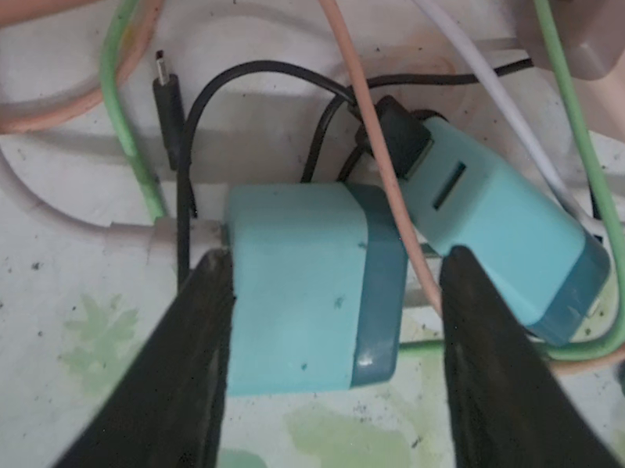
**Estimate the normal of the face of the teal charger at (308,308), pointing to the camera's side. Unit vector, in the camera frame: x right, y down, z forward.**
x=0.16, y=0.45, z=-0.88

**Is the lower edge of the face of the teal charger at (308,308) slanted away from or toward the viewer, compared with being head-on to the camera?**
away

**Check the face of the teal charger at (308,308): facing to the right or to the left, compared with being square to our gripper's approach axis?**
right

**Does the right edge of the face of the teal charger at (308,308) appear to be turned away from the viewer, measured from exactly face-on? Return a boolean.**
true

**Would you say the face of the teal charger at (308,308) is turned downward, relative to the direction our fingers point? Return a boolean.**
false

